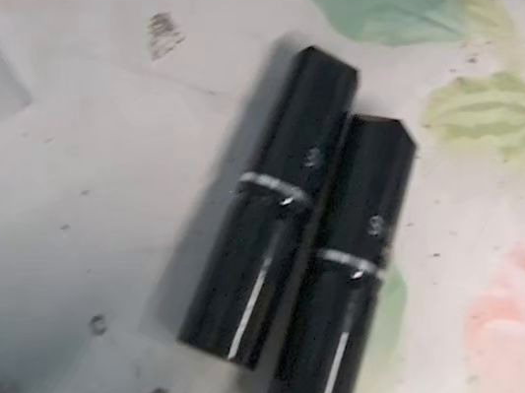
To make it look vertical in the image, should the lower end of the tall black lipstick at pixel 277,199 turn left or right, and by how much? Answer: Turn it 21 degrees right
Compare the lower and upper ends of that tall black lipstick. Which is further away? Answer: The upper end
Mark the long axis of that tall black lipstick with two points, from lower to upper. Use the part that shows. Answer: 215,355 and 333,55
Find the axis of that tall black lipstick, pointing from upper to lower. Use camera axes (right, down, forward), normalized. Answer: x=-0.38, y=0.91, z=-0.17
